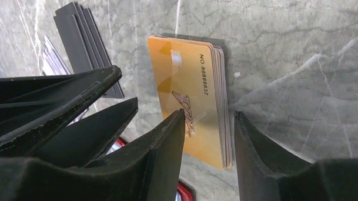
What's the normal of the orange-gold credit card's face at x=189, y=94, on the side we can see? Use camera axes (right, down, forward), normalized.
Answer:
(-0.72, 0.43, -0.55)
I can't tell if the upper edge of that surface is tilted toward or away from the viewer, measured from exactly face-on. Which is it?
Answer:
toward
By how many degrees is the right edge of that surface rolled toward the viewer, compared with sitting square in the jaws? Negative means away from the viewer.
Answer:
38
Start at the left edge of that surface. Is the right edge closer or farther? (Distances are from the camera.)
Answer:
closer
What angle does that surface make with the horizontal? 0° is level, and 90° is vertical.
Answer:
1 degree
